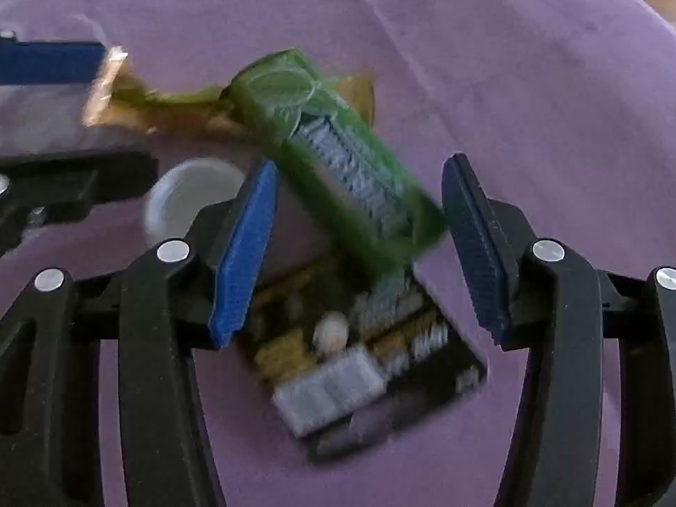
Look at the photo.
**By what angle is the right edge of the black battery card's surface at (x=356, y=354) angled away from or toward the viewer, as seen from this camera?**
toward by 1°

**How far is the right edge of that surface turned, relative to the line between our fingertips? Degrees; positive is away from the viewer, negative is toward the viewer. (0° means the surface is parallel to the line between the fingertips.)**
-1

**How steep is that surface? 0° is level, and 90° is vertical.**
2°

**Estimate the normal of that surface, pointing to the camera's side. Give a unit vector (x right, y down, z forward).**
[-0.05, -0.15, -0.99]

